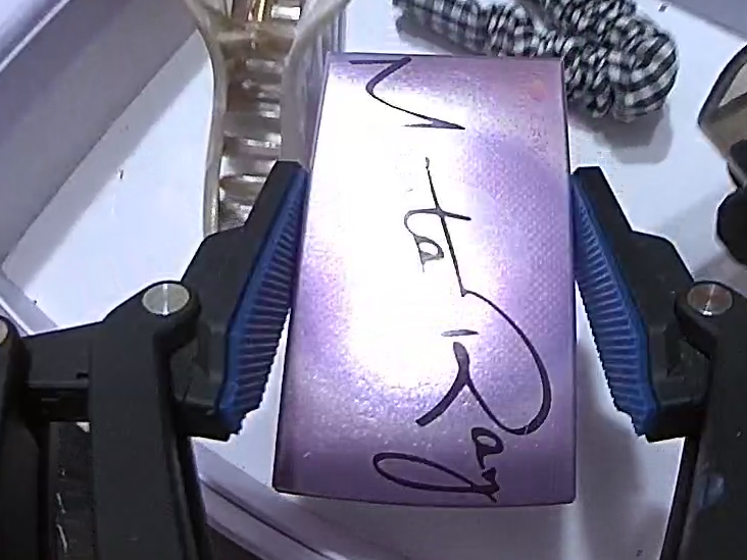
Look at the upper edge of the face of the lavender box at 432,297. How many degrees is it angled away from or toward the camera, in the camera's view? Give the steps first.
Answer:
Normal (right, down, forward): [-0.05, -0.20, -0.98]
Result: away by 10 deg
